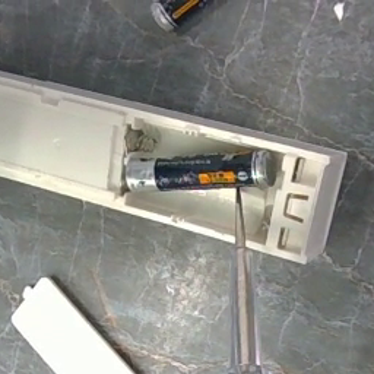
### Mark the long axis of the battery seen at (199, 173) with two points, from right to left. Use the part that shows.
(273, 170) and (124, 176)

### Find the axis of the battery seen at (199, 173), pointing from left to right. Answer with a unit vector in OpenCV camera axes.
(0.87, -0.04, -0.49)

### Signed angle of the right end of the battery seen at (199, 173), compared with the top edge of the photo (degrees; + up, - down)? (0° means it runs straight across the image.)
2

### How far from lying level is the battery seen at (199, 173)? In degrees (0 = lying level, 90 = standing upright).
4°

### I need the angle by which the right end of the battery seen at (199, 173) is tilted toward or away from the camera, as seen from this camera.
Toward by 28°

